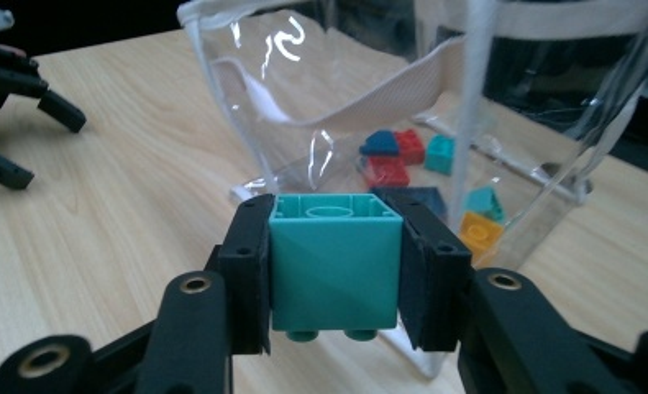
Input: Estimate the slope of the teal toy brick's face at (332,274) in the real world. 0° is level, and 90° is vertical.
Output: 56°
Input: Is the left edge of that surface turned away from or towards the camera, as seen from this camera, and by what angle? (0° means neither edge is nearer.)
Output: 5° towards
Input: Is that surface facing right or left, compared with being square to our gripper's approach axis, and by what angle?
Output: 1° left
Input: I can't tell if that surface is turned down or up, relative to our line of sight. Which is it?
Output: down
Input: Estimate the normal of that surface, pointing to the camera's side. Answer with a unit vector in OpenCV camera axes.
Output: (0.06, 0.16, -0.99)
